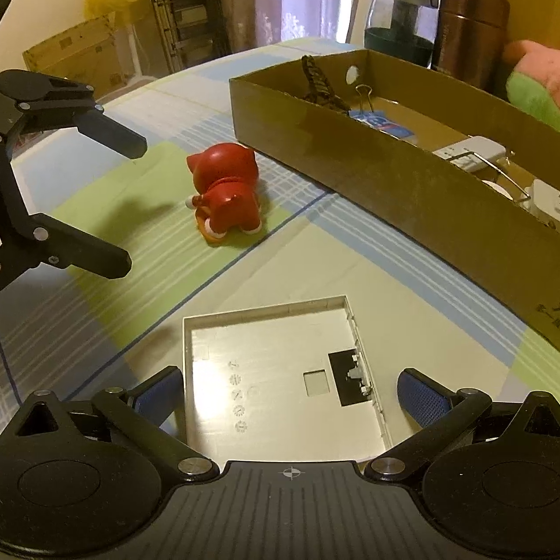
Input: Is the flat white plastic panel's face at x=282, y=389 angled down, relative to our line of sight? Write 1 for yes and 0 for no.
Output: 0
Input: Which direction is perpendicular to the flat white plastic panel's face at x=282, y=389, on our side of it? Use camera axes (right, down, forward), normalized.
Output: x=-0.02, y=-0.61, z=-0.79
